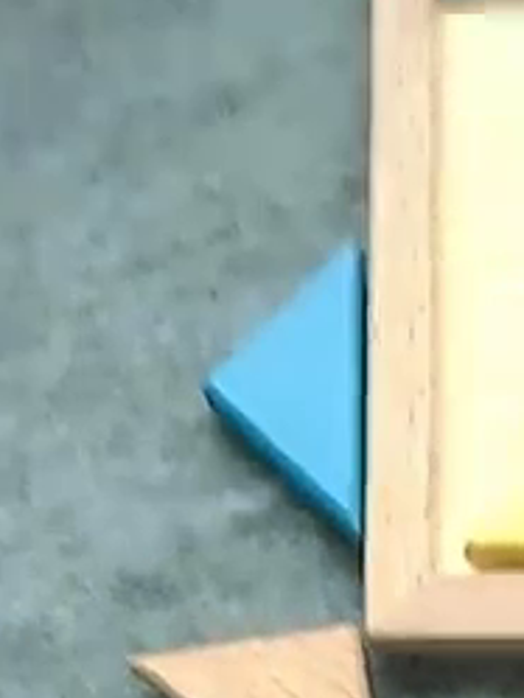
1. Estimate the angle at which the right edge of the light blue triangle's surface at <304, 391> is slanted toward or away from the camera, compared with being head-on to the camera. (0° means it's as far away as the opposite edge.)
9 degrees toward.
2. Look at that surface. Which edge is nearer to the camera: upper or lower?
Lower.
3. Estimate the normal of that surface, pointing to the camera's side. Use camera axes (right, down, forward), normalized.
(-0.17, -0.45, -0.88)
